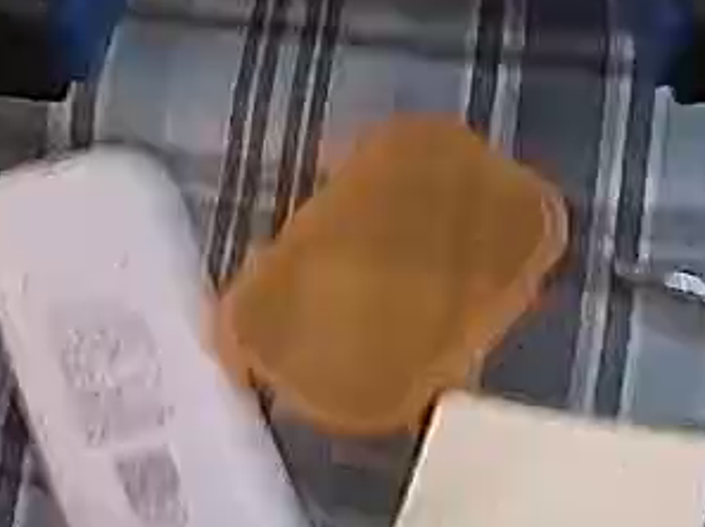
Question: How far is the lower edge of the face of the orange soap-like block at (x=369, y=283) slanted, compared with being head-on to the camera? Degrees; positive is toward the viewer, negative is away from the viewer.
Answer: -1

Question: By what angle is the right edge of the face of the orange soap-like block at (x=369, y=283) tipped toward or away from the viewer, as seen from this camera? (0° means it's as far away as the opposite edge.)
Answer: 7° toward

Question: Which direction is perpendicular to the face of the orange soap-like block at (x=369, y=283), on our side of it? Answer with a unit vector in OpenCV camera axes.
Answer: (-0.14, 0.01, -0.99)

